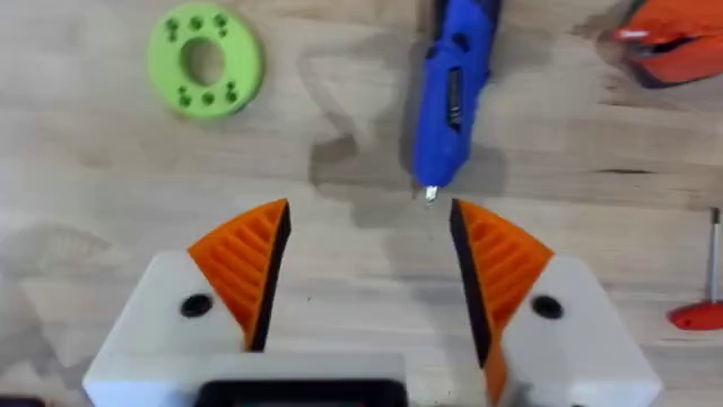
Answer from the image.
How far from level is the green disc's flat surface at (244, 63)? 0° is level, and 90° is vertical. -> 1°.
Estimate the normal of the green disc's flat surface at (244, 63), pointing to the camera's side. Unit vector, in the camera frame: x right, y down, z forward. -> [0.00, 0.26, -0.97]
